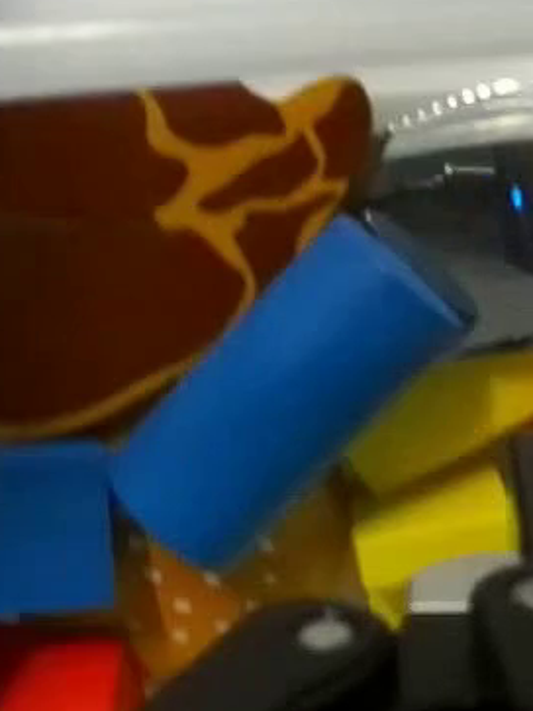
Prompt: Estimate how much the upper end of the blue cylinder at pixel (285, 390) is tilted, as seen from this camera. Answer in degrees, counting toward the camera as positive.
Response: 10

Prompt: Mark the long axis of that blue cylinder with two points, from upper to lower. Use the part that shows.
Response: (414, 248) and (151, 536)

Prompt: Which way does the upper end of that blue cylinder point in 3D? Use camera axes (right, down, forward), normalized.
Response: (0.66, -0.73, -0.15)

